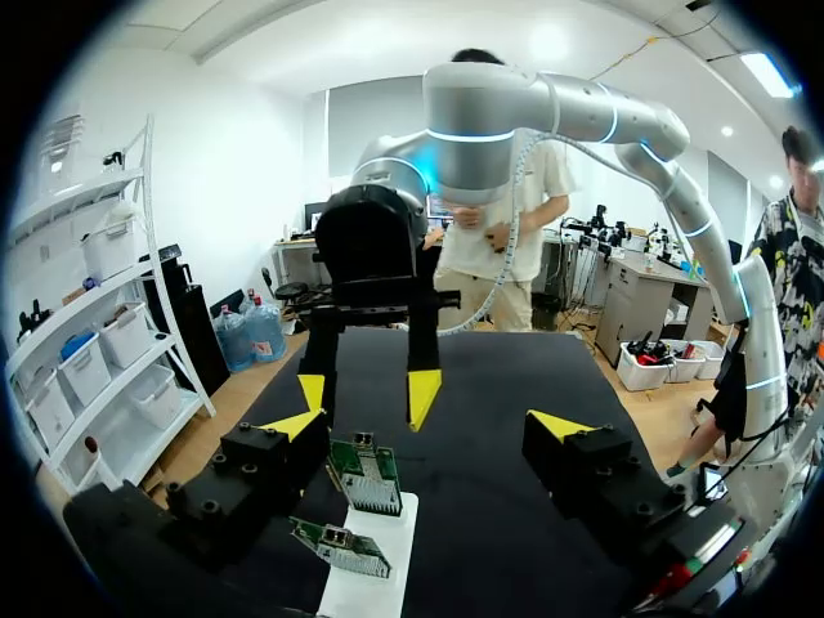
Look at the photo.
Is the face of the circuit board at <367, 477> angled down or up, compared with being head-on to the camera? down
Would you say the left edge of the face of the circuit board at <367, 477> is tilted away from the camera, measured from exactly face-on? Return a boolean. true
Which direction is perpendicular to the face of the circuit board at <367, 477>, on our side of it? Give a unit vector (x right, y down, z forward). x=-0.11, y=0.39, z=-0.91
